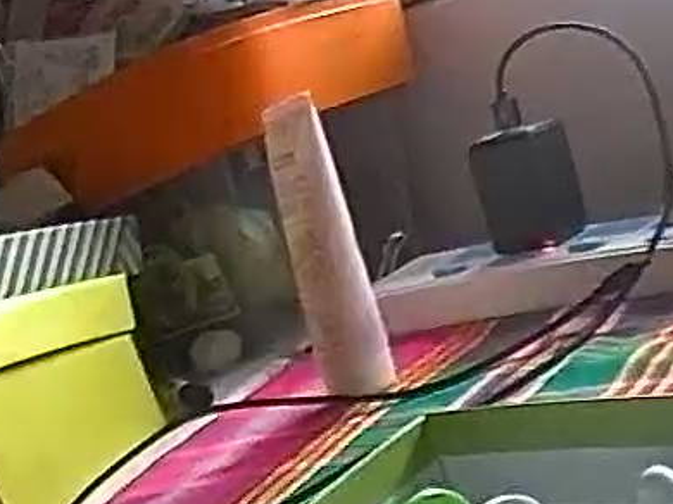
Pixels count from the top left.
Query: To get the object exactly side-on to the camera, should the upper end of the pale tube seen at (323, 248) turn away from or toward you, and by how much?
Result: turn it 5 deg away from me
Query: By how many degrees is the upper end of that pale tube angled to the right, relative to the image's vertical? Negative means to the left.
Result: -15
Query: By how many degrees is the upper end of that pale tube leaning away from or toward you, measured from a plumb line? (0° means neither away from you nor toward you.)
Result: 3 deg away from me
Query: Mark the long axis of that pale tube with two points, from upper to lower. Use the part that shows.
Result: (287, 97) and (366, 400)
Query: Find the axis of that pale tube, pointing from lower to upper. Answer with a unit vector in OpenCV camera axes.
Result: (-0.29, -0.95, -0.09)
